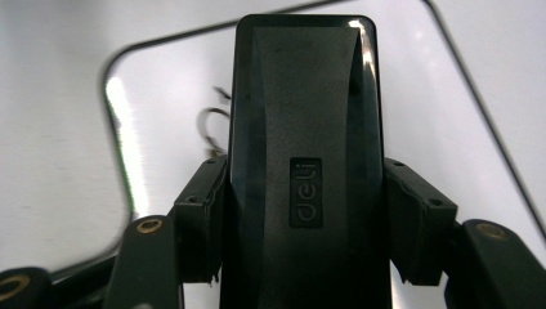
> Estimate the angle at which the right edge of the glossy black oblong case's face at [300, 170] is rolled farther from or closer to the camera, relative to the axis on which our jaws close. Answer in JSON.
{"direction": "closer", "degrees": 3}
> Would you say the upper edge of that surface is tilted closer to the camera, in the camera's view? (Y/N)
N
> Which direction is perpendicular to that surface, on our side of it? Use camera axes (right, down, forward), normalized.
[-0.04, -0.20, -0.98]
